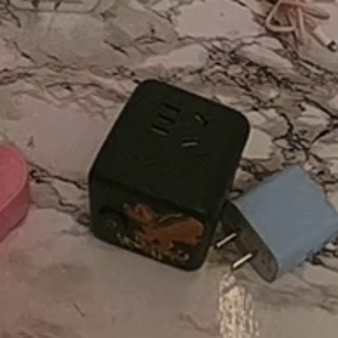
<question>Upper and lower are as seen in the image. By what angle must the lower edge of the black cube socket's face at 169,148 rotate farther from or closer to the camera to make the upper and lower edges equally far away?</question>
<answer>Turn it 34° farther from the camera.</answer>
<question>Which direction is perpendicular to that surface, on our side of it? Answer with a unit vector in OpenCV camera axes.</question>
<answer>x=0.06, y=-0.53, z=-0.85</answer>
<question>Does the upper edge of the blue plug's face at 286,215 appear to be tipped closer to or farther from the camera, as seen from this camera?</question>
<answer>Farther.</answer>
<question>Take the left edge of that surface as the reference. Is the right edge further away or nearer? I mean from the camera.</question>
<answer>Further away.</answer>
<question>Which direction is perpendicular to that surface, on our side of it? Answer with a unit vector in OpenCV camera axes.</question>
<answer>x=0.07, y=-0.54, z=-0.84</answer>
